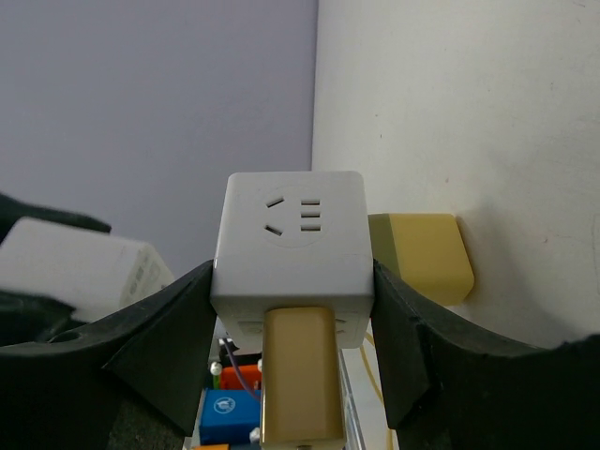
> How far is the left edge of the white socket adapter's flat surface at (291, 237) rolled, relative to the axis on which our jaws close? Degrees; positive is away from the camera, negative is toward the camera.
-1
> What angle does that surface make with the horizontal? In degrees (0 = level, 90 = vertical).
86 degrees
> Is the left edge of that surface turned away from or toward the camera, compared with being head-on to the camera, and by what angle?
away by 1 degree
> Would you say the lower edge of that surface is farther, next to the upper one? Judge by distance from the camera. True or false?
false
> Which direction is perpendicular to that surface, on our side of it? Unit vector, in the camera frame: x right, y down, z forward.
[0.00, -0.58, -0.81]
